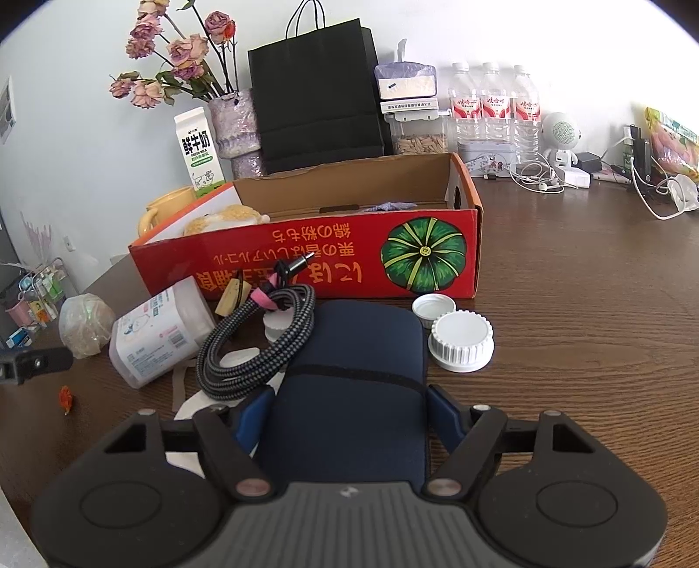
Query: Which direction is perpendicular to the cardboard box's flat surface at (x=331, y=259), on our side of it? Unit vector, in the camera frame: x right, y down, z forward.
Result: x=-0.21, y=0.56, z=-0.80
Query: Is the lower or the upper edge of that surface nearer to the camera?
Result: The upper edge.
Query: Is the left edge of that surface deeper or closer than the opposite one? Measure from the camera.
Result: Deeper.
